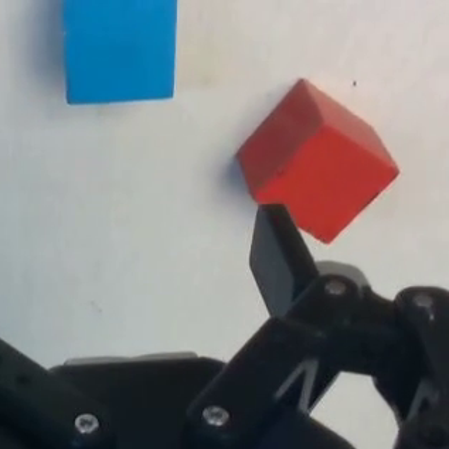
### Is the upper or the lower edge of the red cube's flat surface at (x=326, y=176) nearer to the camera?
the upper edge

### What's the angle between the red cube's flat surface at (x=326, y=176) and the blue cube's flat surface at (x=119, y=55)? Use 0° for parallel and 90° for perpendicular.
1°

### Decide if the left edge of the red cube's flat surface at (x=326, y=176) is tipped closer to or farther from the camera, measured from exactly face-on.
closer to the camera

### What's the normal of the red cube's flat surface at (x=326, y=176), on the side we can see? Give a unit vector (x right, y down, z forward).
[0.12, 0.54, -0.83]

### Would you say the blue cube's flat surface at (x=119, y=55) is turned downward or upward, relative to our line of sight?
downward

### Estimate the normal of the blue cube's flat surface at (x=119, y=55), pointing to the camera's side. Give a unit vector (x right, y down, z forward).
[0.13, 0.52, -0.84]

